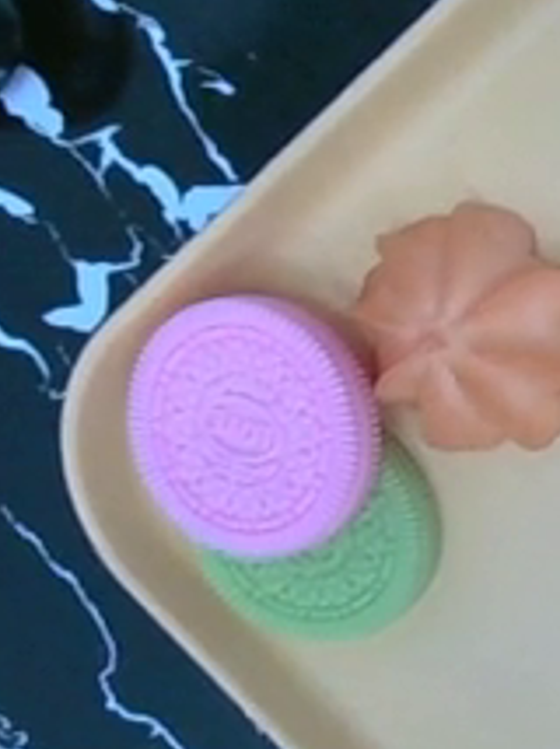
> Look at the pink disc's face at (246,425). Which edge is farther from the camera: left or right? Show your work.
Normal (right, down, forward): x=-0.61, y=0.03, z=-0.79
Result: Left.
